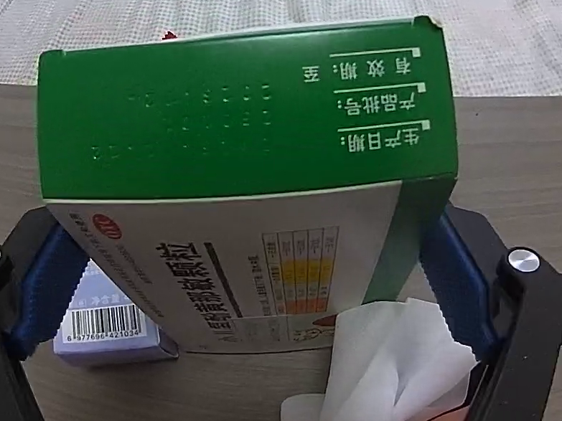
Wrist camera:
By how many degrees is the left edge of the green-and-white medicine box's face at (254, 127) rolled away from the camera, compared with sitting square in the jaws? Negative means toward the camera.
3
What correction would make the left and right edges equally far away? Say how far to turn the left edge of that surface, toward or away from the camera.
turn it 3° toward the camera
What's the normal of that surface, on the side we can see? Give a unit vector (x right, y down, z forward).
[0.00, 0.11, -0.99]
